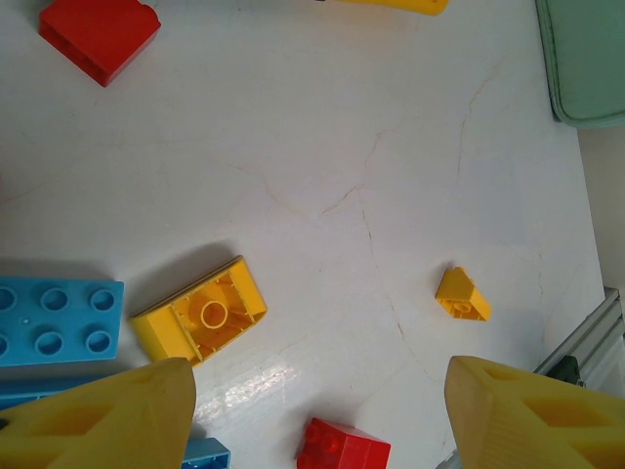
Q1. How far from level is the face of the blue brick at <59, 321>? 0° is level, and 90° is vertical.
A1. 3°

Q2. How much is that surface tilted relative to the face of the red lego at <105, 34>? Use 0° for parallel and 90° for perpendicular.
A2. 3°

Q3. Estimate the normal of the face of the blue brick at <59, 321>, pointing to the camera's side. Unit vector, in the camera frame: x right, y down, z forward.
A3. [0.63, -0.11, -0.77]

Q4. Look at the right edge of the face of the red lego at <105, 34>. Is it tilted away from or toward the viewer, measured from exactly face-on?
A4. away

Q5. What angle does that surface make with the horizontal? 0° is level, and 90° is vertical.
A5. 1°

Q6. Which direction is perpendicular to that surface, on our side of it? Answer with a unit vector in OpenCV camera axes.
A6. [0.60, -0.06, -0.80]

